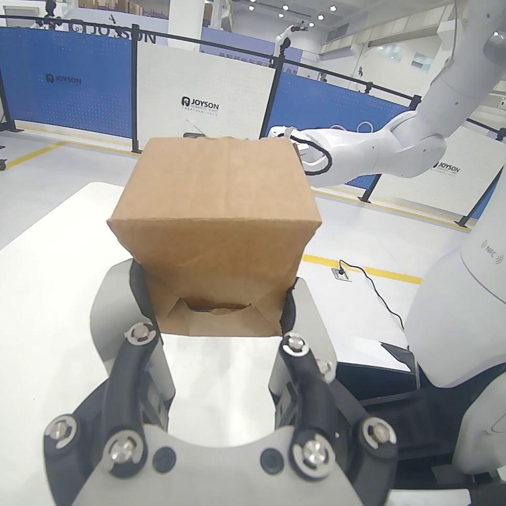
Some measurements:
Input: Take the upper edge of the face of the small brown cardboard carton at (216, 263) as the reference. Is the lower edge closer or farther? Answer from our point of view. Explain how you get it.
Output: Normal (right, down, forward): x=0.04, y=0.70, z=-0.71
Result: farther
